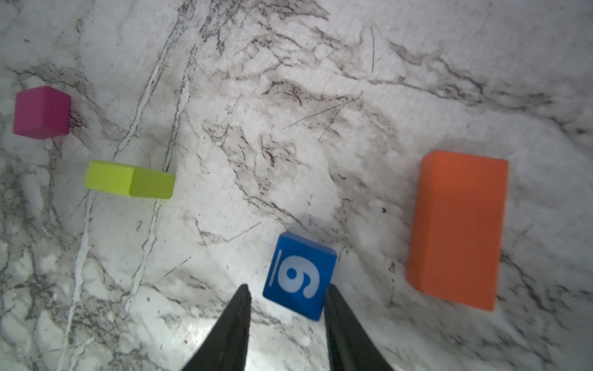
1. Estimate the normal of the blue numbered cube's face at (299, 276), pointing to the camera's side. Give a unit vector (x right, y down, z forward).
[-0.13, -0.16, -0.98]
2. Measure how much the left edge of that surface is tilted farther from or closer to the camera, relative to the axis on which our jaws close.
10° farther
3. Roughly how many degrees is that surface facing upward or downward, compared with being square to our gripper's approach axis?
38° up
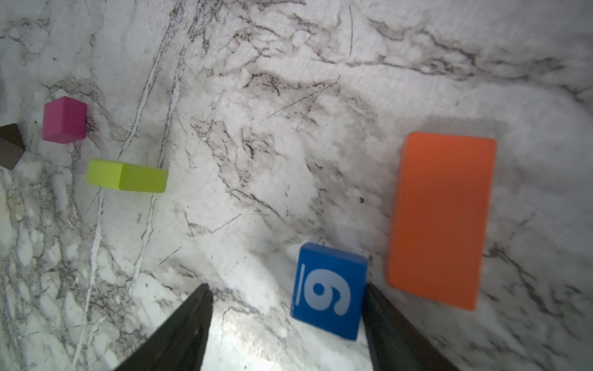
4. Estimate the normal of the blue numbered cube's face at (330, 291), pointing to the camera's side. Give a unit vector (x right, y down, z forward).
[-0.24, -0.06, -0.97]
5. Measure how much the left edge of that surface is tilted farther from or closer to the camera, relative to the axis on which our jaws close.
17° farther
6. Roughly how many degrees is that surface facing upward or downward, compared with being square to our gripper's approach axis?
32° up
